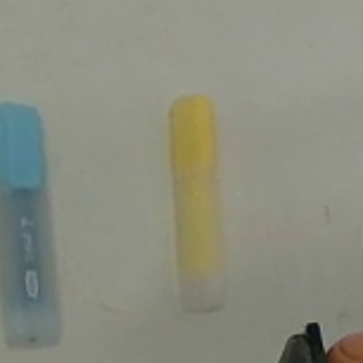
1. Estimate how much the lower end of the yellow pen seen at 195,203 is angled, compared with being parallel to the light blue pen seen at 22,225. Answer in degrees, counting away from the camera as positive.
0
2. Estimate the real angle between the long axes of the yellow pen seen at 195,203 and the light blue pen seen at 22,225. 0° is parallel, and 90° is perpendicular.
3°
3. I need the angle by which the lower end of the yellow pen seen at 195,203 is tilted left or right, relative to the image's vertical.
3° right
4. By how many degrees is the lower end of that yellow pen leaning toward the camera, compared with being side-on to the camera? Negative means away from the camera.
14
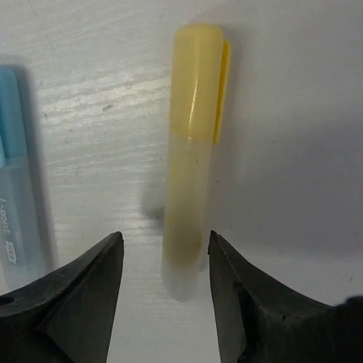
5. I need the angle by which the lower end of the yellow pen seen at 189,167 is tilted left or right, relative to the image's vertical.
5° left
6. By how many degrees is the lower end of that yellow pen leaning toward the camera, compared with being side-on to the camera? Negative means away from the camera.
-20
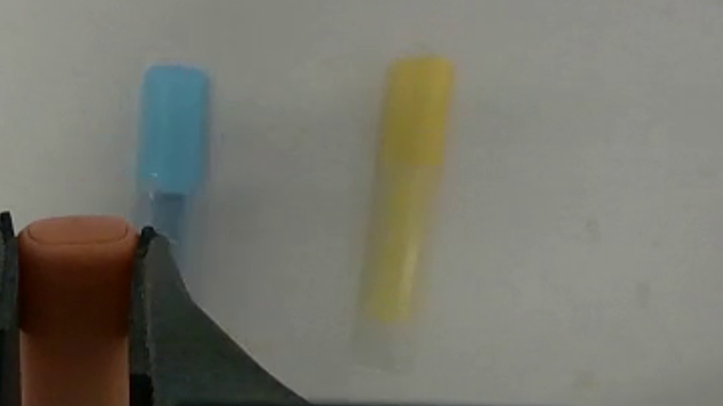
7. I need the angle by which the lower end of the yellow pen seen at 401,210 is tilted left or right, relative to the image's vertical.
8° left
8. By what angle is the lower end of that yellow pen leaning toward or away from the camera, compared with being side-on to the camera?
5° away
